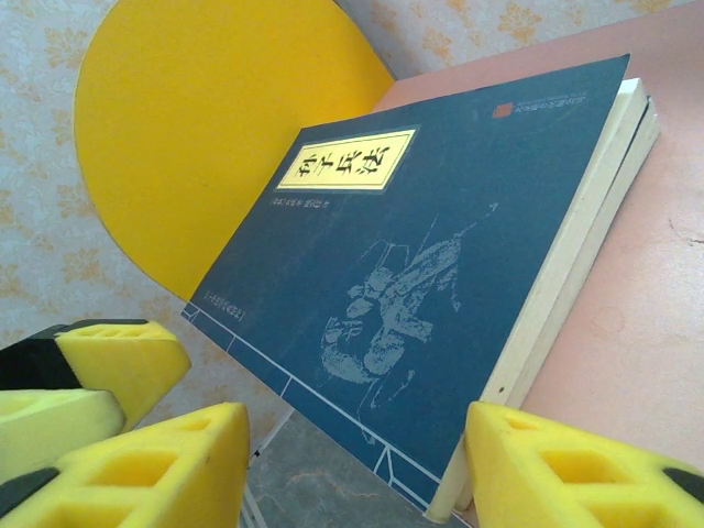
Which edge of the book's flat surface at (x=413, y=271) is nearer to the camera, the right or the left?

The right edge

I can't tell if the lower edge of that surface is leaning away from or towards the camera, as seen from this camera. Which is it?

Towards the camera

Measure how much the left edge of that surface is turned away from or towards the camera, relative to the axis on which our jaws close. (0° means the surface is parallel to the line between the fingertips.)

40 degrees away from the camera

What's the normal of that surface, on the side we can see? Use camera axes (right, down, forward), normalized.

x=-0.65, y=-0.49, z=-0.58

